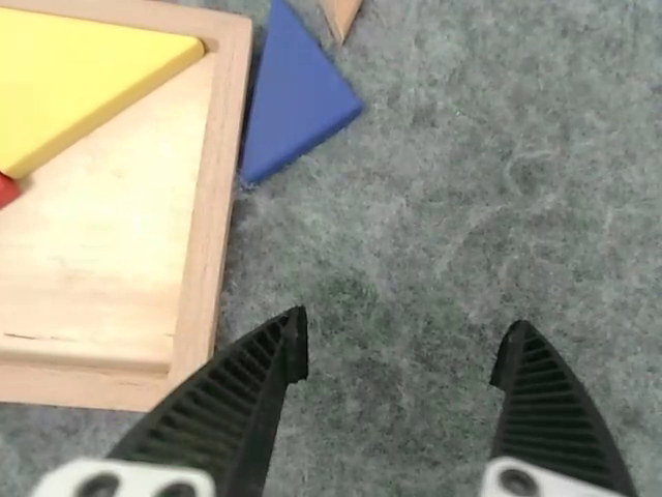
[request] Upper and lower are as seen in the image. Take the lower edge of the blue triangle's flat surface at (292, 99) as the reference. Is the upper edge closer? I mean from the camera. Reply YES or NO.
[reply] NO
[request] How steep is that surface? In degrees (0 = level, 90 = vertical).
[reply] 2 degrees.
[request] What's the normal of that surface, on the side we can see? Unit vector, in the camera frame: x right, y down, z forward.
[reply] (0.10, -0.11, -0.99)
